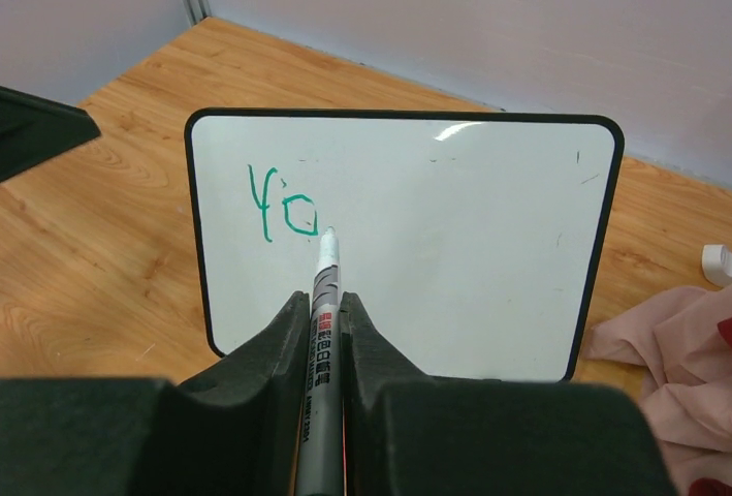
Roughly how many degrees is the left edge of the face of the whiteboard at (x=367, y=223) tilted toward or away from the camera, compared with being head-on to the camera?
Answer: away by 10°
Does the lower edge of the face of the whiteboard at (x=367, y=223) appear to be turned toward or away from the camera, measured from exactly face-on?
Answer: away
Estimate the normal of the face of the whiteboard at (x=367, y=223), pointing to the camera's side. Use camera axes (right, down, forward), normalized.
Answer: x=-0.18, y=0.29, z=-0.94
